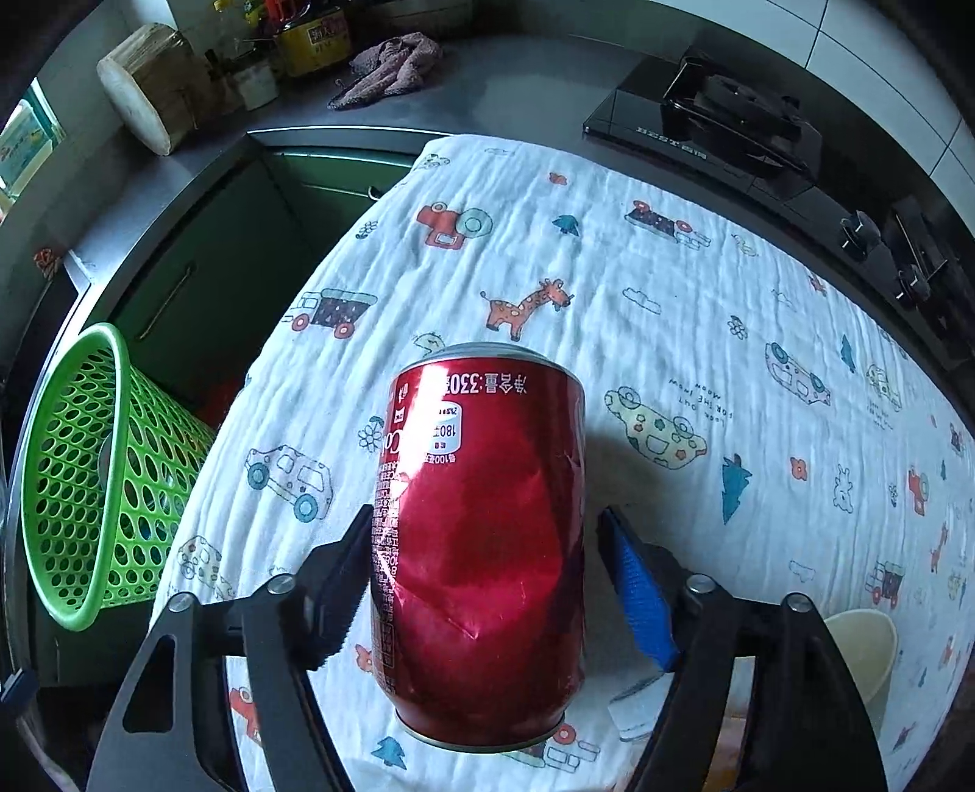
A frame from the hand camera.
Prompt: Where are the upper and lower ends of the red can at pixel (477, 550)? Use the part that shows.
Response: (480, 343) and (475, 752)

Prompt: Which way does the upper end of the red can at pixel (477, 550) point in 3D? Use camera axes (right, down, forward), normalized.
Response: [0.01, -0.93, 0.37]

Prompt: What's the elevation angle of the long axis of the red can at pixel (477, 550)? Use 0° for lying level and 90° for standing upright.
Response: 0 deg.

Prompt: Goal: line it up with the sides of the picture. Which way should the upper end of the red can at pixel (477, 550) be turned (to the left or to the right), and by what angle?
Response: Turn it left by 1 deg.

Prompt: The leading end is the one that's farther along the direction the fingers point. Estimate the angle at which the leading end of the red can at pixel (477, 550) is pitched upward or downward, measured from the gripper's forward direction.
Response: Up by 56 deg.

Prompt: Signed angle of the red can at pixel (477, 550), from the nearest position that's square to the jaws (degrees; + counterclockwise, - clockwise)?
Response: -1

